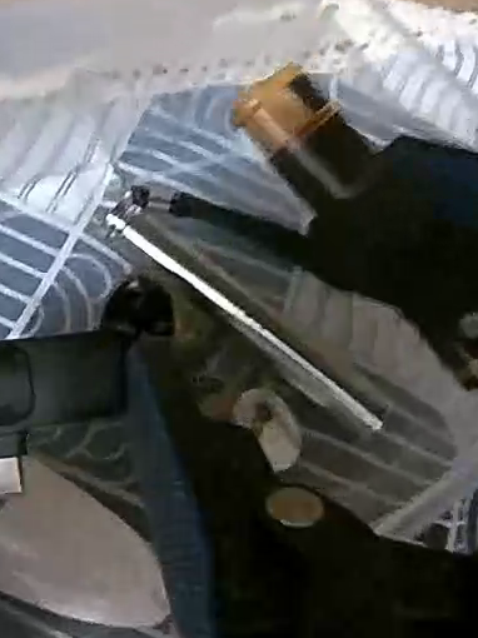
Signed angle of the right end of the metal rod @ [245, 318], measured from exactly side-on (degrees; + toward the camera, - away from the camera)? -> -2
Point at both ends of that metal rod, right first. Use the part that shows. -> [378, 431] and [110, 205]
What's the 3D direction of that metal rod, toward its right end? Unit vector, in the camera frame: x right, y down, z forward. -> (0.77, 0.64, 0.02)
